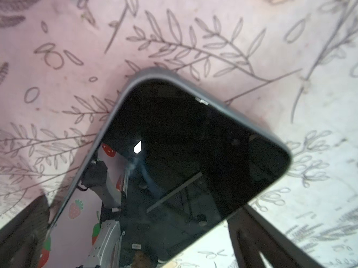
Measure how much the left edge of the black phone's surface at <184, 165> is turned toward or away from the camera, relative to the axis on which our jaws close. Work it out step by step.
Normal (right, down, forward): [0.15, 0.60, -0.79]
Line between the fingertips: [0.97, -0.02, 0.23]
Result: 3 deg away

